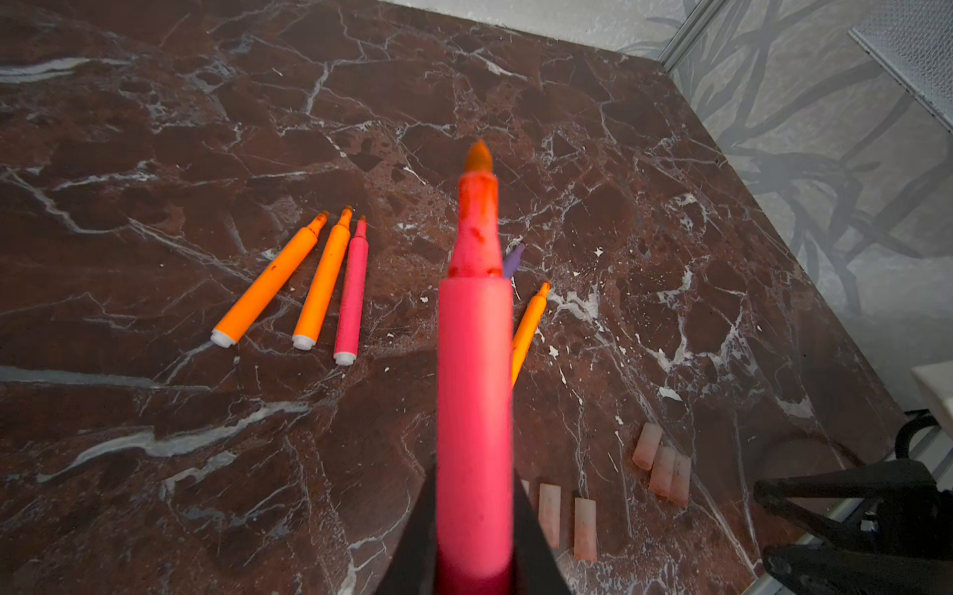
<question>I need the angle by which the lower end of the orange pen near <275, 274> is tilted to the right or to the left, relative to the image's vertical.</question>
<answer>39 degrees to the left</answer>
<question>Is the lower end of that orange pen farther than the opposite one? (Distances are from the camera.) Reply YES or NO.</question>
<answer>NO</answer>
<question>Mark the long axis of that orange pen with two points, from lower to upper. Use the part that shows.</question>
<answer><217, 345> and <326, 212></answer>
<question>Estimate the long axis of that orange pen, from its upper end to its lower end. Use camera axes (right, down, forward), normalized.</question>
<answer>(-0.34, 0.78, -0.53)</answer>
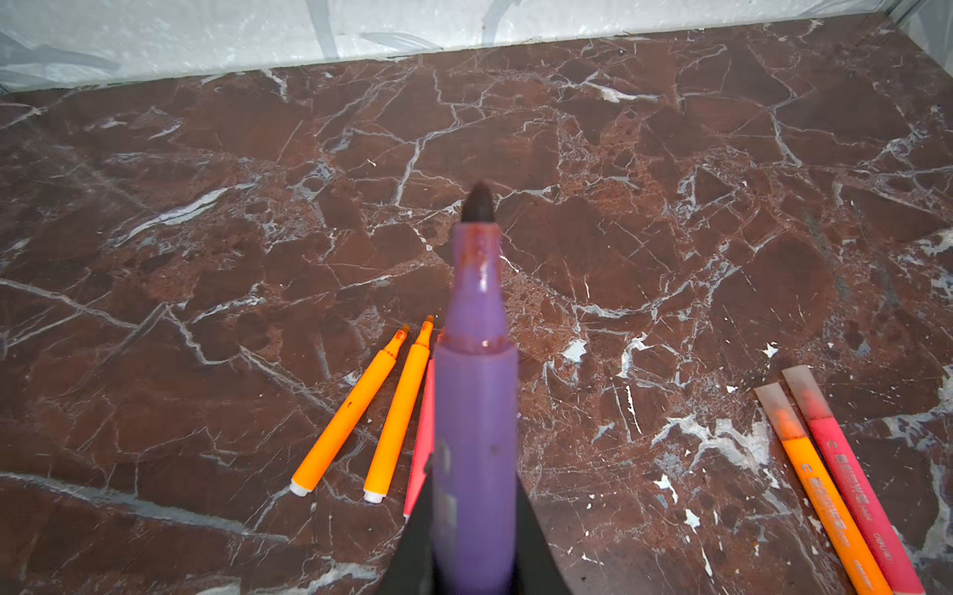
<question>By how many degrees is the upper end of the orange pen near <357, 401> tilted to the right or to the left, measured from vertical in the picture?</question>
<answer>34 degrees to the right</answer>
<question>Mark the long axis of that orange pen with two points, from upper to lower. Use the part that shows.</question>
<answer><407, 325> and <295, 494></answer>
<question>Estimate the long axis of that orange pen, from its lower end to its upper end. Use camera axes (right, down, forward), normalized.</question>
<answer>(0.50, -0.78, 0.38)</answer>
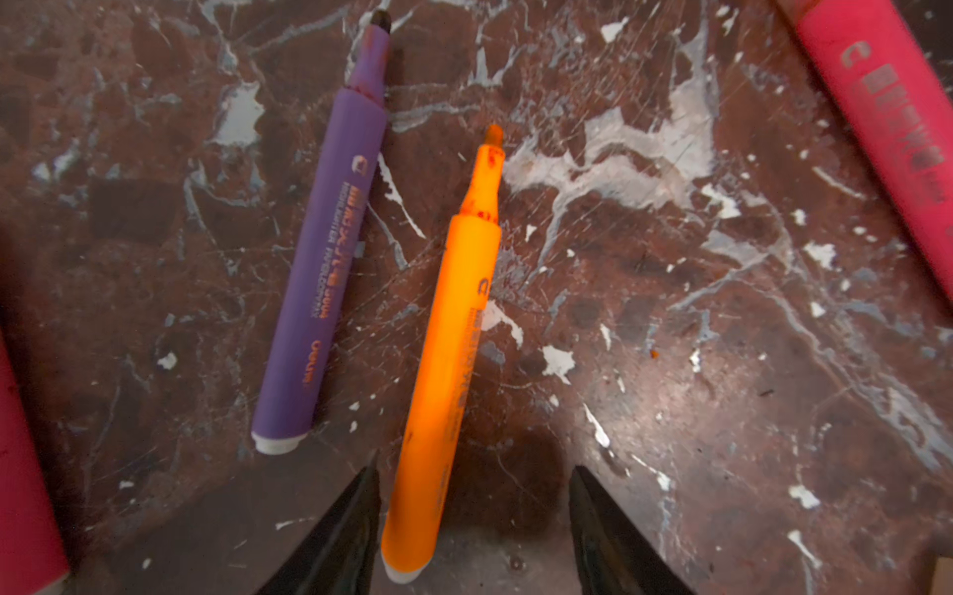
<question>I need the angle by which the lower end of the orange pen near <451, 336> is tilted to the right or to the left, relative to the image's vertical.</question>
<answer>12 degrees to the left</answer>
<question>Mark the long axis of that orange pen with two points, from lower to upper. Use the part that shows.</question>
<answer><399, 583> and <496, 125></answer>
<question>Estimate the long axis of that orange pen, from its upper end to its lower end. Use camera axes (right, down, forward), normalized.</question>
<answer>(-0.22, 0.97, 0.03)</answer>
